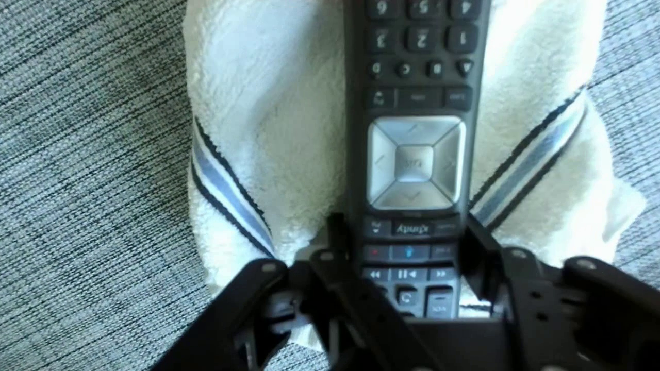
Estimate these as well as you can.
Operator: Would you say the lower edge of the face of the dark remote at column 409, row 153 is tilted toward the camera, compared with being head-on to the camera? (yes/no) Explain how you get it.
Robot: Normal (right, down, forward): (0.01, 0.28, -0.96)
Result: No
